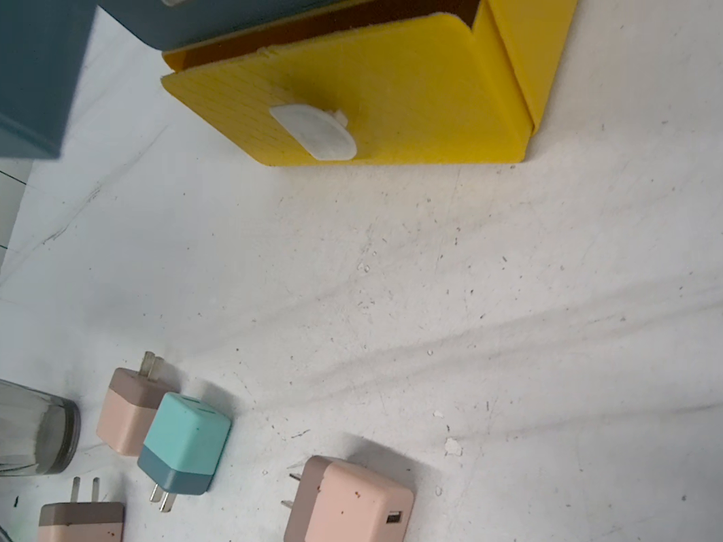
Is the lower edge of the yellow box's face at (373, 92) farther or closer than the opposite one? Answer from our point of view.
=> farther
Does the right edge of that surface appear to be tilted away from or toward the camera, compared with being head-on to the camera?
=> toward
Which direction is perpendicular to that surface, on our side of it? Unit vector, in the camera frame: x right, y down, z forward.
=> [-0.30, 0.92, -0.25]
